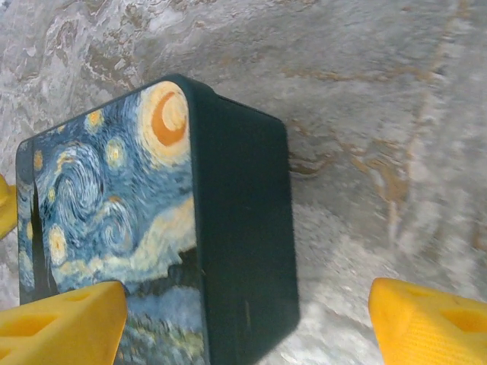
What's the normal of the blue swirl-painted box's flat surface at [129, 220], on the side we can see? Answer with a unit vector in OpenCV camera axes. (-0.58, 0.00, -0.81)
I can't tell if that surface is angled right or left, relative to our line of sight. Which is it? Left.
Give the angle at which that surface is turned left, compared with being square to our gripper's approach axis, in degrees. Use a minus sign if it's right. 38
